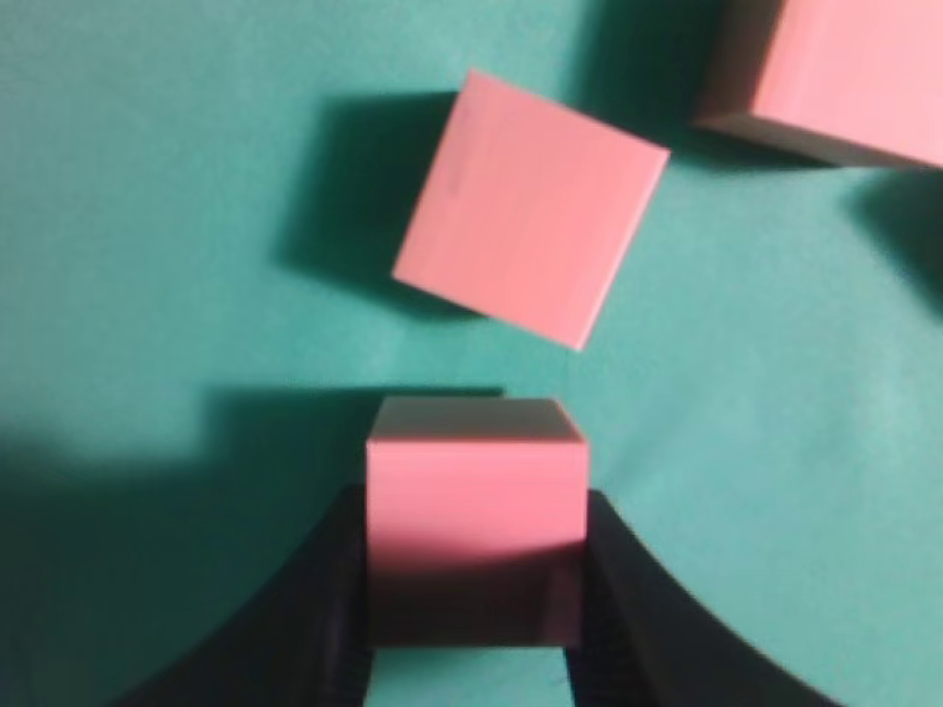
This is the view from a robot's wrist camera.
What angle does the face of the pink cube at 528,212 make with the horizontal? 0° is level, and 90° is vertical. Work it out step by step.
Normal (right, down, forward): x=-0.03, y=0.23, z=-0.97
Up: x=0.00, y=0.23, z=-0.97
Result: 2 degrees
